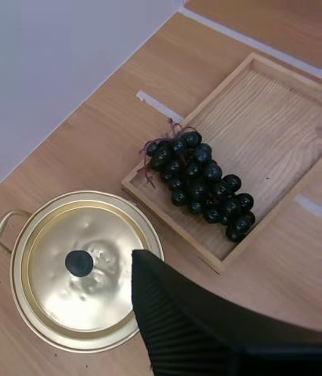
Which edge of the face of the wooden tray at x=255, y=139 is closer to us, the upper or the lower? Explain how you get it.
Normal (right, down, forward): x=0.00, y=-0.33, z=-0.94
Result: the lower edge
